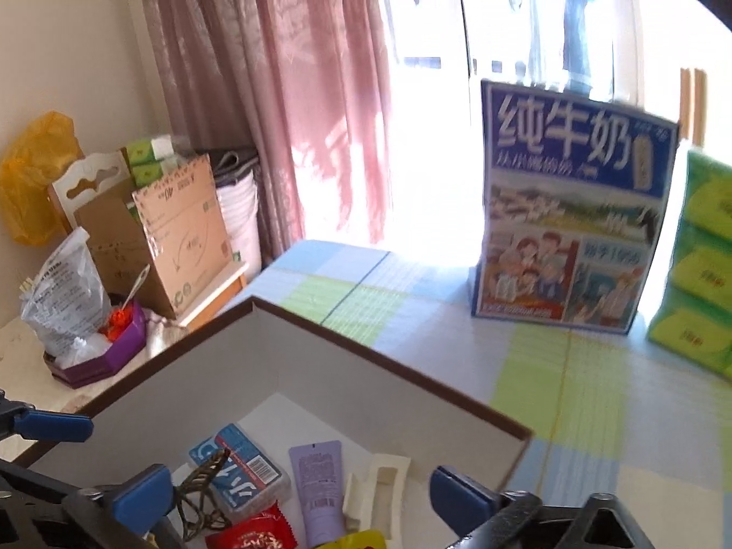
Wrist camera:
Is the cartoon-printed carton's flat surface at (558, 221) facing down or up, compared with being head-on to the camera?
down
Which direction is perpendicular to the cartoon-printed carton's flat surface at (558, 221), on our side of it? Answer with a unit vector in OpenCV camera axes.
[-0.16, 0.50, -0.85]
